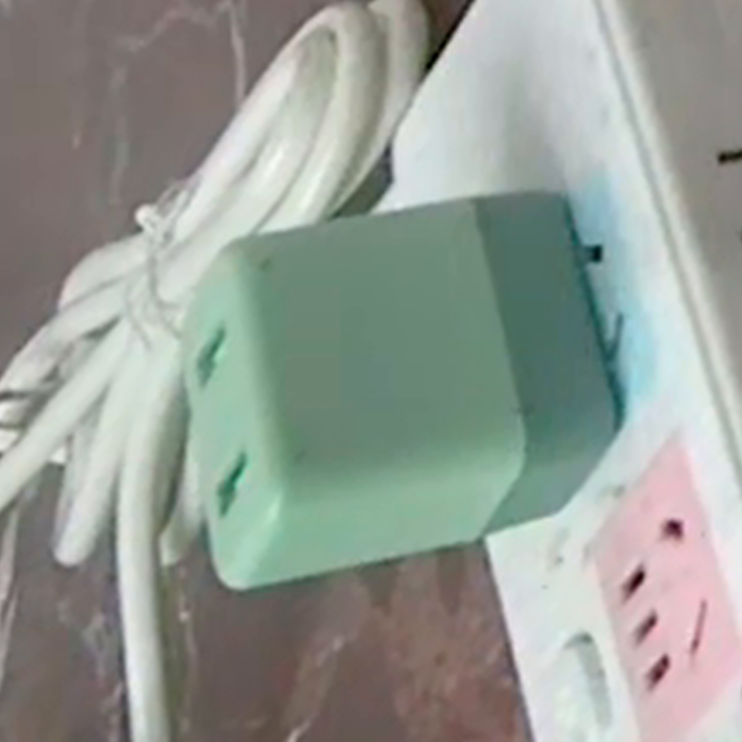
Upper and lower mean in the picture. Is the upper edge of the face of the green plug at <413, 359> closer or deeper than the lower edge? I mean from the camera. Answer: deeper
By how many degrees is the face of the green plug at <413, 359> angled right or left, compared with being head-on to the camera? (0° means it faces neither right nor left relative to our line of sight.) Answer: 18° right
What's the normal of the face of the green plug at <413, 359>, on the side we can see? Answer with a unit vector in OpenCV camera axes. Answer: [0.26, -0.44, -0.86]
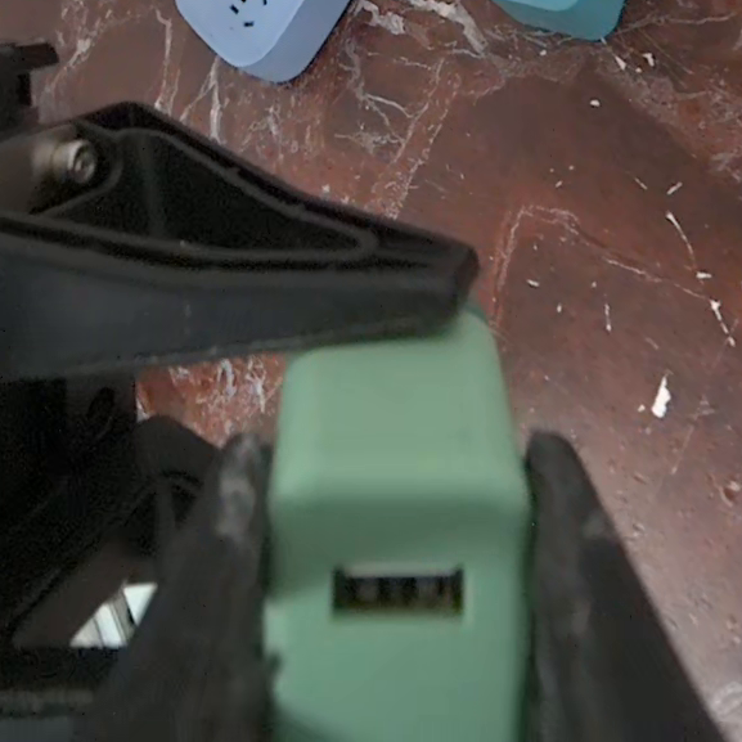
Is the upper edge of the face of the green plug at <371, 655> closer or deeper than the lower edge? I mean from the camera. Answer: closer
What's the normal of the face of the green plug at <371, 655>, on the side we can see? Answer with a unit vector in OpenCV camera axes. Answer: [-0.01, 0.39, -0.92]
